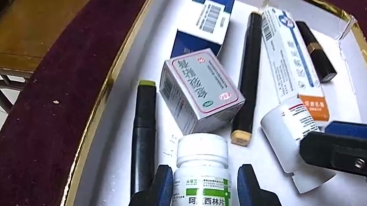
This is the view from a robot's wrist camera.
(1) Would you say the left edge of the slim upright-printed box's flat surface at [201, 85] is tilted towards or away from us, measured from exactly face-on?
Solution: Towards us.
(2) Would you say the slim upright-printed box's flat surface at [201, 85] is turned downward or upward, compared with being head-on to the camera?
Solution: Upward.
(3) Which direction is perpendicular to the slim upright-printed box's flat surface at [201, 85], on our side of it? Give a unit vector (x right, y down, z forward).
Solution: [0.20, -0.49, -0.85]
